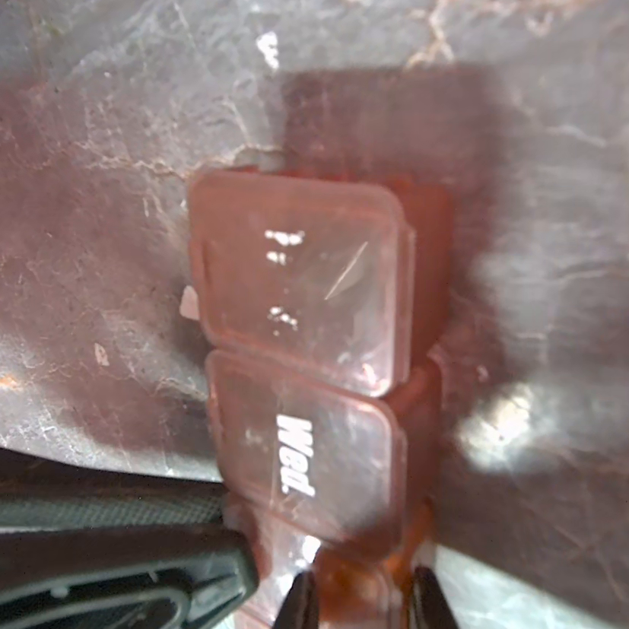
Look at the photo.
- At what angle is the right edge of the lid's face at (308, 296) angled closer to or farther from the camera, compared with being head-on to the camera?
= 37 degrees closer to the camera.
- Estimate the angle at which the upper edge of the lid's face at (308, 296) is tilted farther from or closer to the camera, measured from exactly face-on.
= 19 degrees closer to the camera.
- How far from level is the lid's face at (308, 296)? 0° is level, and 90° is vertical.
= 1 degree.
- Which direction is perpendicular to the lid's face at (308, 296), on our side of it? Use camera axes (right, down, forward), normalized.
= x=-0.57, y=0.29, z=-0.77
